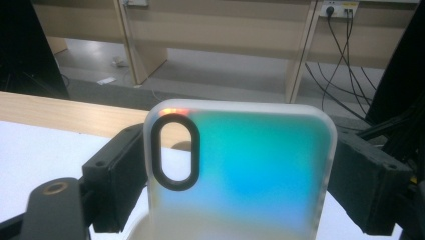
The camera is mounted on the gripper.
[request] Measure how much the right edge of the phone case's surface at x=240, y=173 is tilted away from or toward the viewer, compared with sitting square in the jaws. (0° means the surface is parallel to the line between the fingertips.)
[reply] 3 deg toward
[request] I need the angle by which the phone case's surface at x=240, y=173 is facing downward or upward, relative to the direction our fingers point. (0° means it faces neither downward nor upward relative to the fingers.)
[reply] 1 deg down
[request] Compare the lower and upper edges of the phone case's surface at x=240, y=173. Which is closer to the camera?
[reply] upper
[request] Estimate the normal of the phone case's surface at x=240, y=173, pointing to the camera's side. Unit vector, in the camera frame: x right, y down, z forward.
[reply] [-0.04, 0.32, -0.95]
